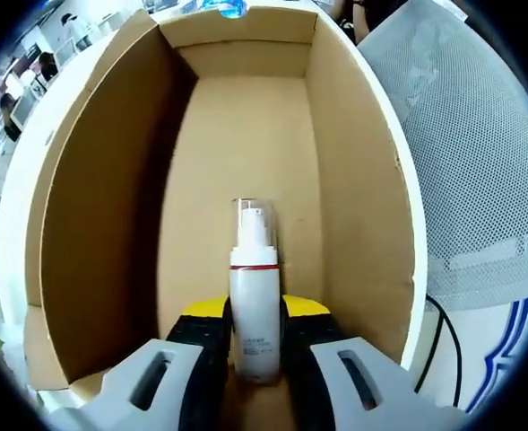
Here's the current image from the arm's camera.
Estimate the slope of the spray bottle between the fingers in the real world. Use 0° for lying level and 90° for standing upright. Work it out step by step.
Ends: upper column 252, row 198; lower column 258, row 384
Axis, lower to upper (right, down, forward): [-0.04, -0.91, 0.40]
Up: [0.04, -0.22, -0.98]
Result: 11 deg.
